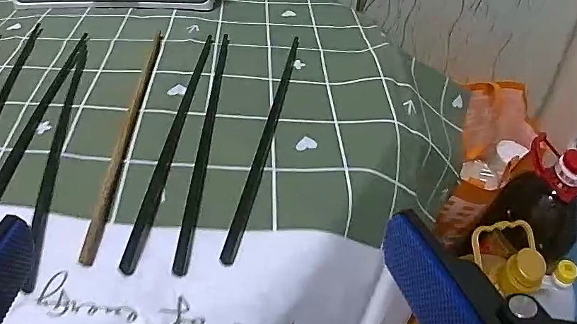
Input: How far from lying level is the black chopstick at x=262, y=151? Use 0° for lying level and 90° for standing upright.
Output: 0°.
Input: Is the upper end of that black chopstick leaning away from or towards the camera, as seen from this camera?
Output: Away.
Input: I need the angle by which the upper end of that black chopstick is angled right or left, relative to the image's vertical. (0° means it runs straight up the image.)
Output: Right by 18°.
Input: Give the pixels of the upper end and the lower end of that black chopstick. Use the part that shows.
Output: x=297, y=37 and x=224, y=265
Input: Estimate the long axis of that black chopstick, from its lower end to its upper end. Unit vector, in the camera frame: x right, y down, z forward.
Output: (0.17, -0.70, 0.69)
